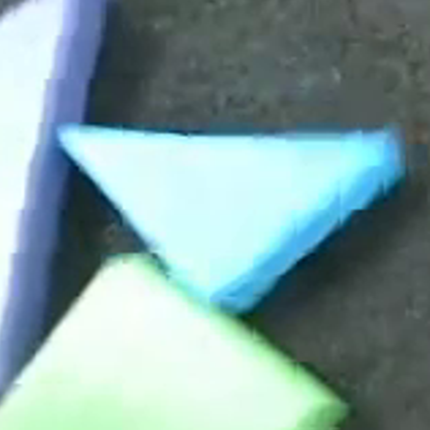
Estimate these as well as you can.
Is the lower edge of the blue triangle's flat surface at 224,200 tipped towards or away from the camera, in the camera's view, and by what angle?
19 degrees towards the camera.
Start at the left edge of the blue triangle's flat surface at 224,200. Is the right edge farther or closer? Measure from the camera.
Closer.
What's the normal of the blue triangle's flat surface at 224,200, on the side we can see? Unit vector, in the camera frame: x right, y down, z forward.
x=-0.42, y=-0.29, z=-0.86
